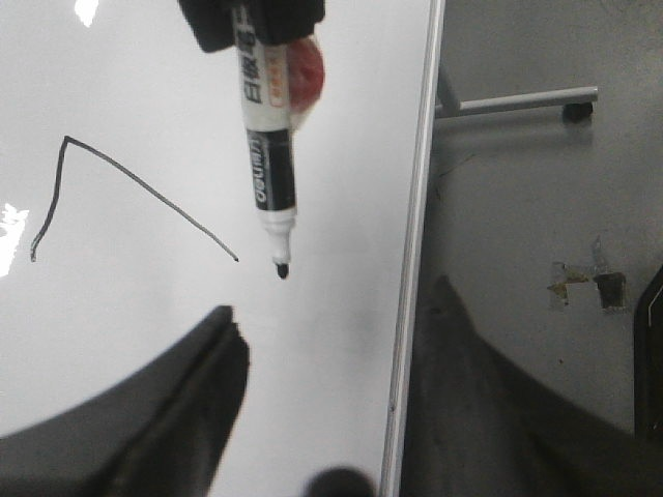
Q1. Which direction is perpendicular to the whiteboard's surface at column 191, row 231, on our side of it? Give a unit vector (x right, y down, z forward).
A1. x=0.48, y=-0.14, z=-0.87

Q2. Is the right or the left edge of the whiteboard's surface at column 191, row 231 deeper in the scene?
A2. The right edge.

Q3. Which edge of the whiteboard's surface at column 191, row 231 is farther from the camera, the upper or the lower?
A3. The upper edge.

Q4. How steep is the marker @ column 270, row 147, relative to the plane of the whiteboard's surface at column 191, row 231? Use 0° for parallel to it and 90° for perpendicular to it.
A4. 30°.

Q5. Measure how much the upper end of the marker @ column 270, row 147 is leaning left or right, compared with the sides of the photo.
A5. Left by 7°.

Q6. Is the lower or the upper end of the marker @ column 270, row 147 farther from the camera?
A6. The lower end.

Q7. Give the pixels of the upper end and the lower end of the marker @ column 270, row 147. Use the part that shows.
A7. column 253, row 3 and column 285, row 277

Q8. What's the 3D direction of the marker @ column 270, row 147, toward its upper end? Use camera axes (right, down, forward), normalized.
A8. x=-0.06, y=-0.88, z=-0.47

